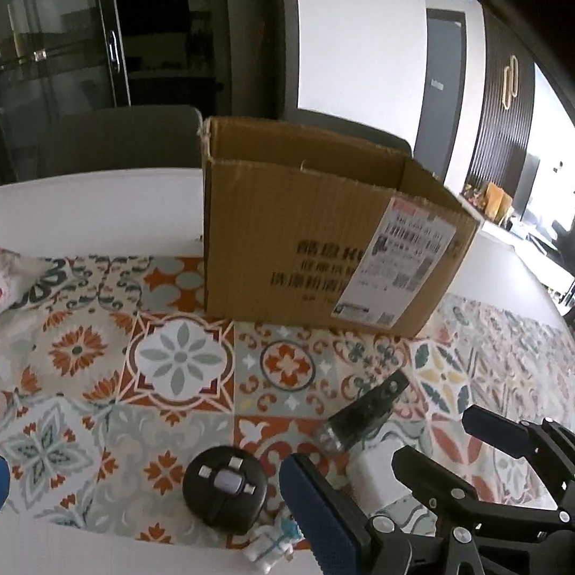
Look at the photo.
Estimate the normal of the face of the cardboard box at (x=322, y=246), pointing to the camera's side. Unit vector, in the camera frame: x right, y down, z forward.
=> x=0.12, y=0.68, z=-0.73
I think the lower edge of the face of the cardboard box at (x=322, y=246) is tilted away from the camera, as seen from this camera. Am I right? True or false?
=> True.
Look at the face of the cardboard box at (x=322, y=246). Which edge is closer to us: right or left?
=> The left edge.
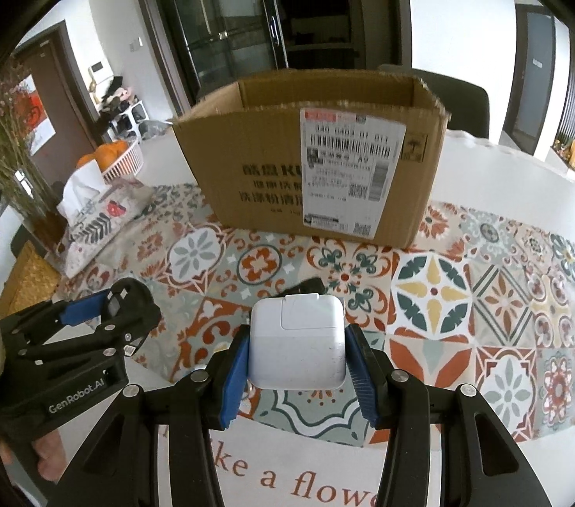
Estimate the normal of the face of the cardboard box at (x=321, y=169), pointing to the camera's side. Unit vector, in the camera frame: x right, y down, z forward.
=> x=-0.28, y=0.80, z=-0.53
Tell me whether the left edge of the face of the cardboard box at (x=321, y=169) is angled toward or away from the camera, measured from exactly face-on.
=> Away from the camera.
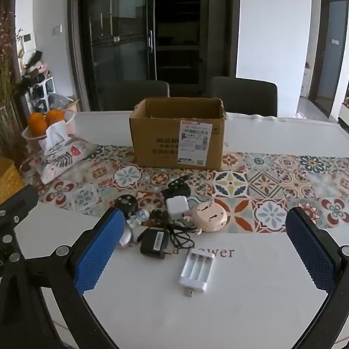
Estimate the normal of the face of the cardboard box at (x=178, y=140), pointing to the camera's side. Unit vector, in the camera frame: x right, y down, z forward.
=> x=-0.16, y=0.67, z=-0.72
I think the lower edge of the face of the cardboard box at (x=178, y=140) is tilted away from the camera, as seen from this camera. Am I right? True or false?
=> True.
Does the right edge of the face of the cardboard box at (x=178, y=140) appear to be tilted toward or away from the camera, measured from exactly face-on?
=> Toward the camera.
